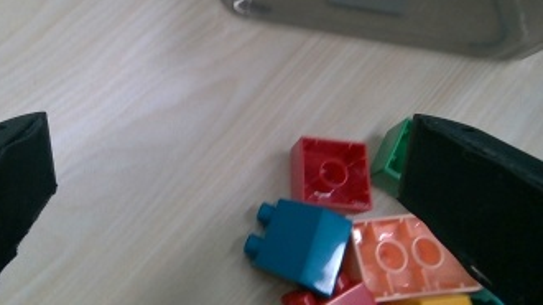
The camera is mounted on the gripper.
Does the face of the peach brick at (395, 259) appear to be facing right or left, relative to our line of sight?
Right
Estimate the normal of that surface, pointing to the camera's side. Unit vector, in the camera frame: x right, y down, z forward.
x=0.24, y=-0.31, z=-0.92
